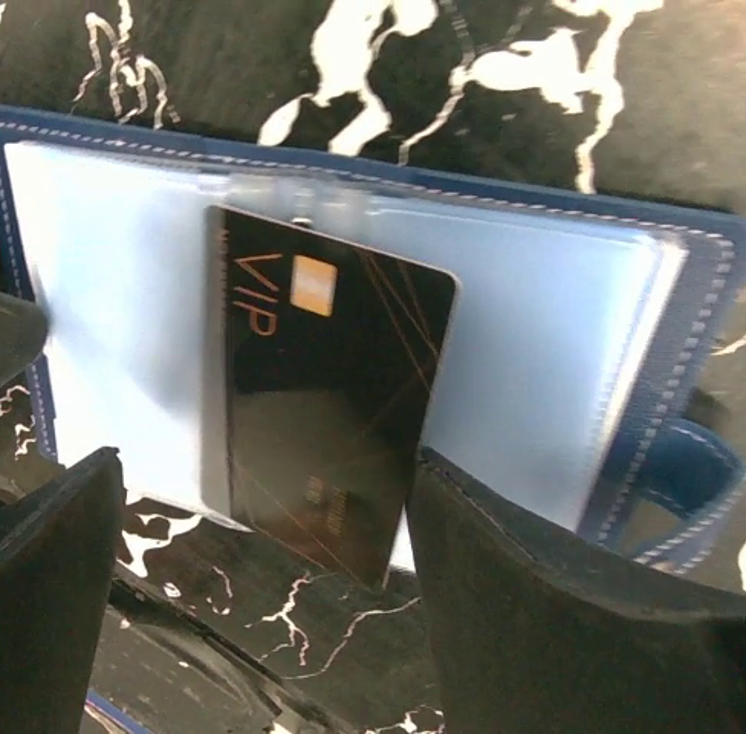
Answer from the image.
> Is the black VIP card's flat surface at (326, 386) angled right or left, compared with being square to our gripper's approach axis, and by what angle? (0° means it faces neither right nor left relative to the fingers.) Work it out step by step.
Normal (right, down, forward): [-0.24, 0.42, -0.88]
Fingers: [-0.11, -0.76, 0.64]
Result: 24 degrees left
